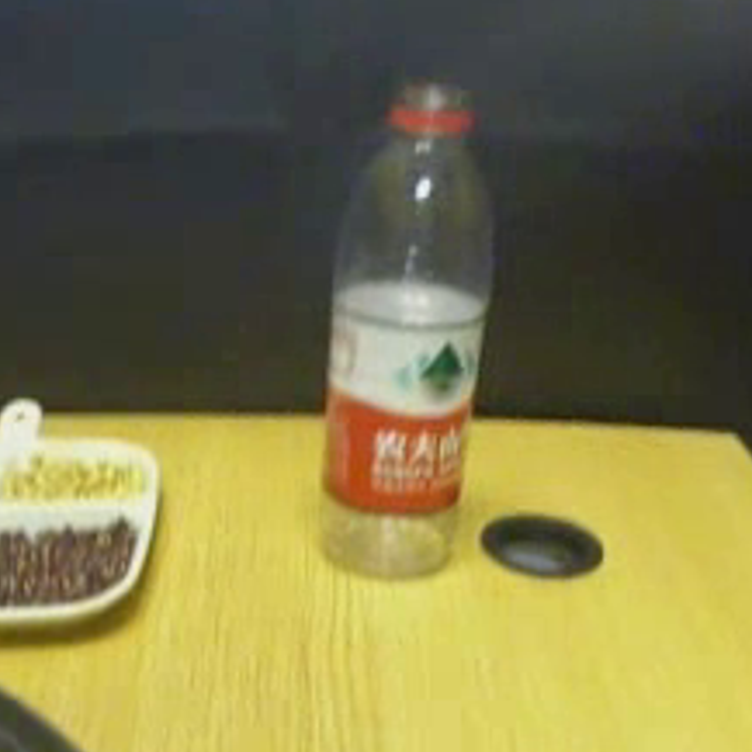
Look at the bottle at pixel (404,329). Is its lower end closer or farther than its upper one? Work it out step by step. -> Ends: lower (378,576); upper (430,84)
Axis, upper to lower (right, down, forward): [-0.08, 0.98, 0.19]
Result: farther
